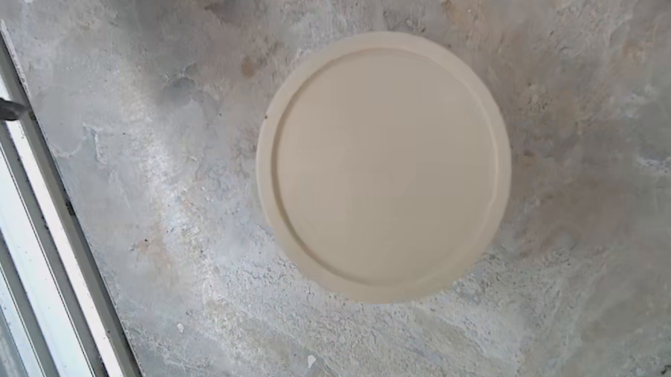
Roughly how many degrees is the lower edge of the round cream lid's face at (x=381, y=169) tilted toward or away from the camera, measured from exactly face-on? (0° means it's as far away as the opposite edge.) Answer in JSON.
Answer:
{"direction": "none", "degrees": 0}
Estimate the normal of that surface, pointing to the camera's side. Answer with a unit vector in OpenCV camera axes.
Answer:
(-0.04, 0.04, -1.00)
